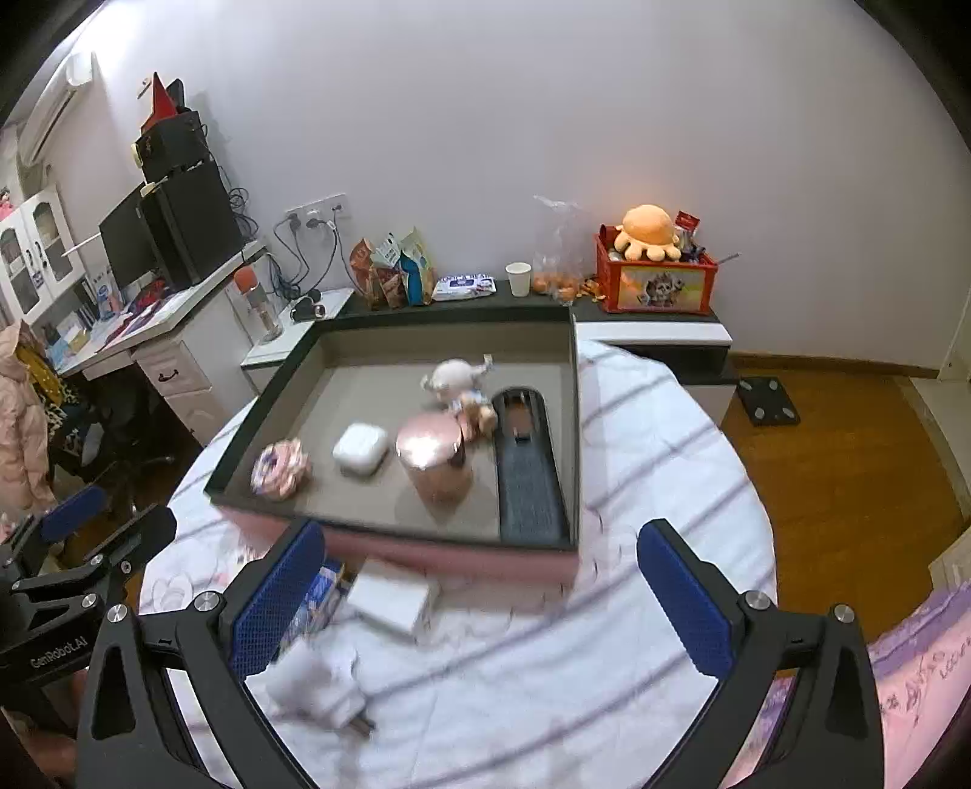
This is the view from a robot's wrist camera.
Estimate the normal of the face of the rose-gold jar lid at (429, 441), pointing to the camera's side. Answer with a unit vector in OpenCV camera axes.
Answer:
x=-0.14, y=-0.70, z=-0.70
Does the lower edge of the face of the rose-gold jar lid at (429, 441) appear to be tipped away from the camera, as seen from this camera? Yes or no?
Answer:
No
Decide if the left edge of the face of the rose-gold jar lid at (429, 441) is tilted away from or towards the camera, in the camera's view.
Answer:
Away
